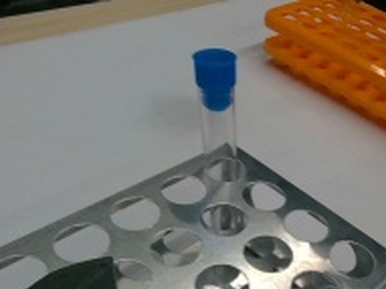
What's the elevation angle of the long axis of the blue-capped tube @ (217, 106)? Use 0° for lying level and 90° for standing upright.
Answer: 82 deg.
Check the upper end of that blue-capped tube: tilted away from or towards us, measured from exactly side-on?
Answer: Towards.
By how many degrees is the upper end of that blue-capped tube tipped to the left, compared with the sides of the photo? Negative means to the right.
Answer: 5
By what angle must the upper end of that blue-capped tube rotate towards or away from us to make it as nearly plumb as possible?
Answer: Turn it 1 deg away from us.
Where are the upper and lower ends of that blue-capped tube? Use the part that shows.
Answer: (213, 49) and (222, 159)
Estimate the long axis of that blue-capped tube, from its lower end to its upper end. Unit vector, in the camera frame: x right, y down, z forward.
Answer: [-0.09, -0.80, -0.60]
